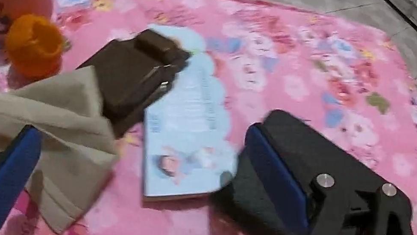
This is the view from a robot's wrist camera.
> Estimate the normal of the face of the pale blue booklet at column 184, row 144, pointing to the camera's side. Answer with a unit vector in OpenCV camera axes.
x=0.15, y=-0.61, z=-0.78
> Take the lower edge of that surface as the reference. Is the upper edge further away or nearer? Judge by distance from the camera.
Further away
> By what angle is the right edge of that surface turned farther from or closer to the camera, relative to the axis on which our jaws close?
2° closer to the camera
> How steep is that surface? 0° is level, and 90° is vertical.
6°
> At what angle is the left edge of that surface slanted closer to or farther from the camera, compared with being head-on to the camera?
6° closer to the camera
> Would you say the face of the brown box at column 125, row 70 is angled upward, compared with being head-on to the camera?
Yes
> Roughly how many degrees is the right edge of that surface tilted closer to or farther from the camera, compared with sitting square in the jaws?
7° closer to the camera
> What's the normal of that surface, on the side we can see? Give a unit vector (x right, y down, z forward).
x=0.07, y=-0.58, z=-0.81
